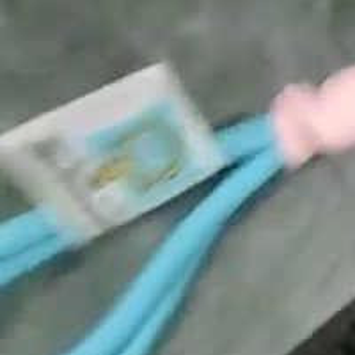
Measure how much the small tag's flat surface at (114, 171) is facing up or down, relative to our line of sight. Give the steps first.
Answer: Normal (right, down, forward): (-0.10, 0.29, -0.95)
Result: down by 17°
